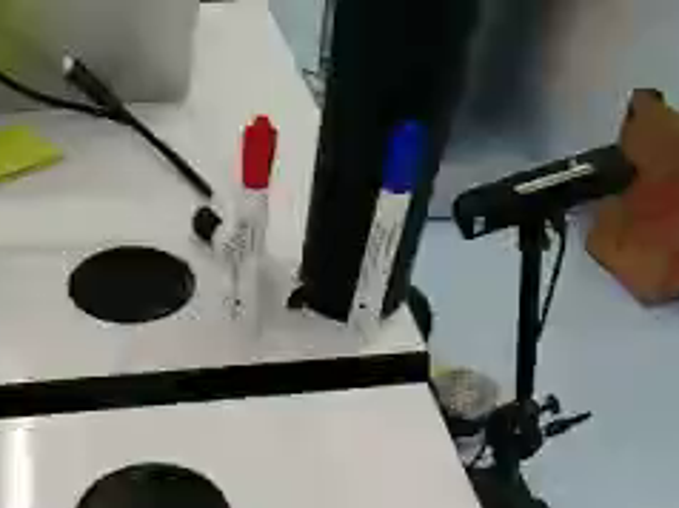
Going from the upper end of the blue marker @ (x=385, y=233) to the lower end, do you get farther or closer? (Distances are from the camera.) Farther.
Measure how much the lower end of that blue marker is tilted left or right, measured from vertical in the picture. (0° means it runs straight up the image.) 15° left.
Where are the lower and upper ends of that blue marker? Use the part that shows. (x=359, y=329) and (x=414, y=123)
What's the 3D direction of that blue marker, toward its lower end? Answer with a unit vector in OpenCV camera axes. x=-0.16, y=0.87, z=0.46
